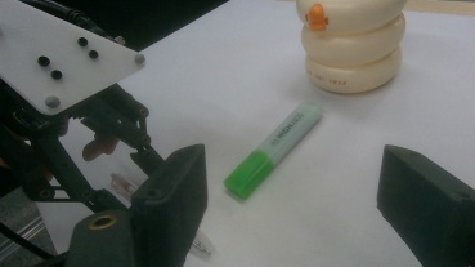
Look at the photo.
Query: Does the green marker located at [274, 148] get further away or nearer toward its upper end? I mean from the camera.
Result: further away
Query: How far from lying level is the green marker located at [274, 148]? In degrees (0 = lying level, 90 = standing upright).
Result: 1°
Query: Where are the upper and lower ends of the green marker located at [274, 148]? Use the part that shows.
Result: [317, 105] and [231, 192]
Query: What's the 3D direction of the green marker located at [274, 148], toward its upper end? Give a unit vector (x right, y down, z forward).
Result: [0.69, -0.62, 0.39]
